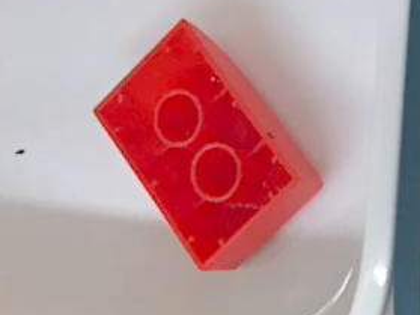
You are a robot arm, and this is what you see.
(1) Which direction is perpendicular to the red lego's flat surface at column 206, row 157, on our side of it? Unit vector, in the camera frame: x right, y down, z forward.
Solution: [-0.39, -0.08, -0.92]
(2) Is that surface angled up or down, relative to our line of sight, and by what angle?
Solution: 5° up.
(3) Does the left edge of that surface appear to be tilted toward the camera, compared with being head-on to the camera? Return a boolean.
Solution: False
